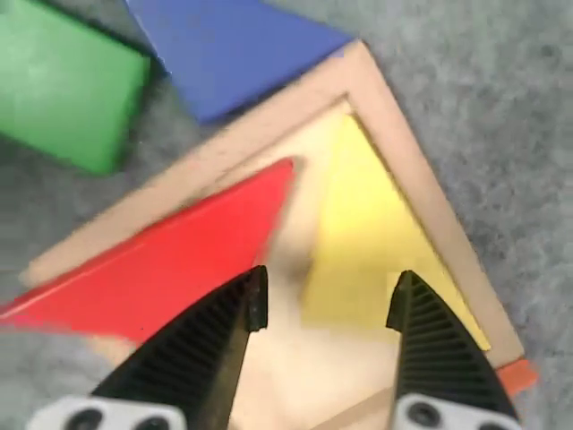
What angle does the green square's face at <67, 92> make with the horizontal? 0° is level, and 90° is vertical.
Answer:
2°
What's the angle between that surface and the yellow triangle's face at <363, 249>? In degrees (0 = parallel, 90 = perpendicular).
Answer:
2°
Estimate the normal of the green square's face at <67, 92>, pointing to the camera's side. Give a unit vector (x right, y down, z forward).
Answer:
(0.08, 0.32, -0.94)
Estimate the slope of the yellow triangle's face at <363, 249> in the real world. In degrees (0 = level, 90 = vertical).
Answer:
1°
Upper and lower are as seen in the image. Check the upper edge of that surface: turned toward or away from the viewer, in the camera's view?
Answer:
Toward
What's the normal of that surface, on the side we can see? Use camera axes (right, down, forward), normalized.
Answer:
(0.06, 0.33, -0.94)
